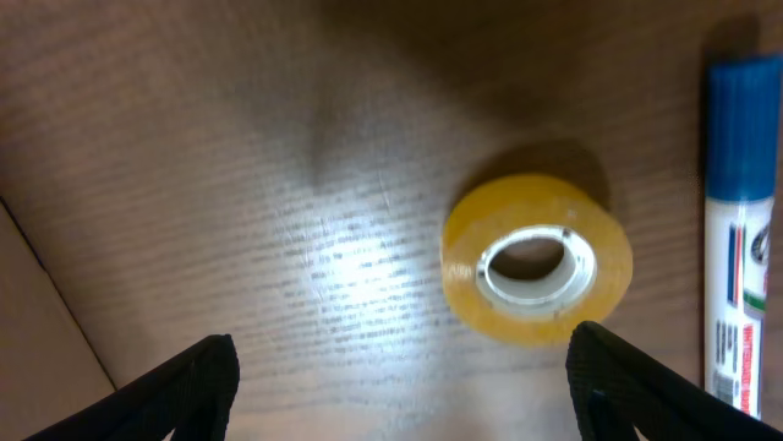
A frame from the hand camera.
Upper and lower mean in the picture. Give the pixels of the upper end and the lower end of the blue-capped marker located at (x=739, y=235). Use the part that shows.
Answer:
(x=750, y=58) and (x=729, y=410)
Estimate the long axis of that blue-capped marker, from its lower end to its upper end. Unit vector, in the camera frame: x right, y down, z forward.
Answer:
x=-0.26, y=-0.89, z=-0.37
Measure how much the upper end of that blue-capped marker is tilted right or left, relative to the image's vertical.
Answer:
Right by 3 deg.
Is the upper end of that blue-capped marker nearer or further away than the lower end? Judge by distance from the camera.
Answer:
Nearer.
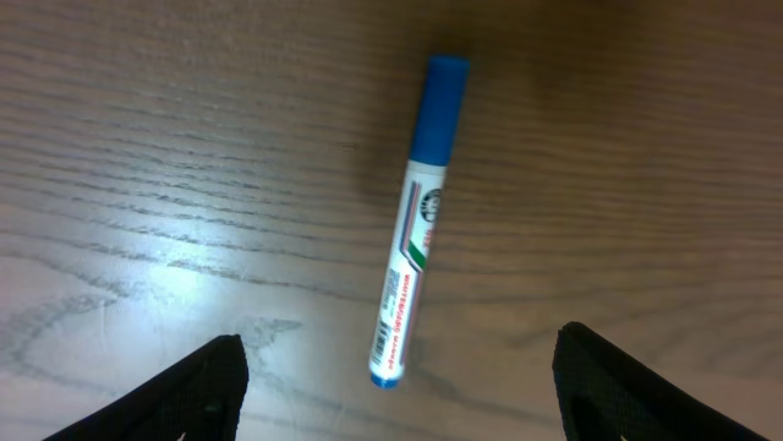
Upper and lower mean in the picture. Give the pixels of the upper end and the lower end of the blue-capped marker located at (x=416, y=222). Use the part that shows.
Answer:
(x=451, y=56) and (x=381, y=387)
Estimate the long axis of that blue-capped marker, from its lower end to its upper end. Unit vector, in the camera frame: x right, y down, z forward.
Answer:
x=0.19, y=-0.95, z=-0.25
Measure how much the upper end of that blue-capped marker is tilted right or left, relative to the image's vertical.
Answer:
Right by 12 deg.
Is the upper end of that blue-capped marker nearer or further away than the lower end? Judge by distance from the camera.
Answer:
Nearer.
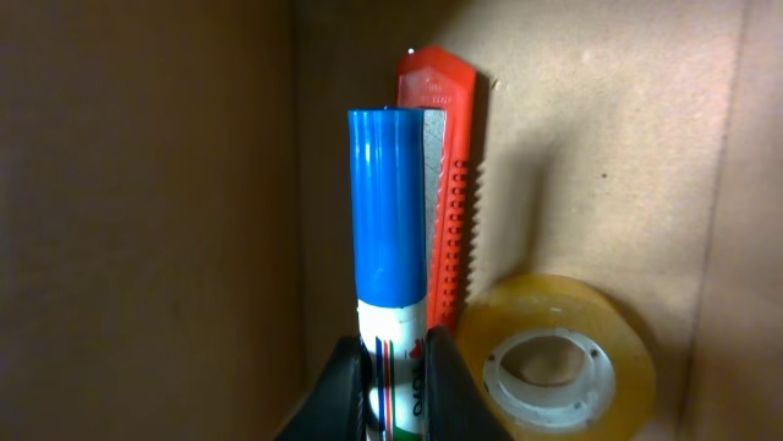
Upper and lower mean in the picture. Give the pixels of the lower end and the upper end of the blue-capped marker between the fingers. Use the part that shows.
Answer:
(x=400, y=438) and (x=385, y=108)
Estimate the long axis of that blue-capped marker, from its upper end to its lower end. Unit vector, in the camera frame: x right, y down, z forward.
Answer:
x=0.04, y=0.97, z=0.24
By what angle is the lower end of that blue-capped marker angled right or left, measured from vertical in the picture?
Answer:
Right by 3 deg.
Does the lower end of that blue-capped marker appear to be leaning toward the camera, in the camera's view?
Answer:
No.
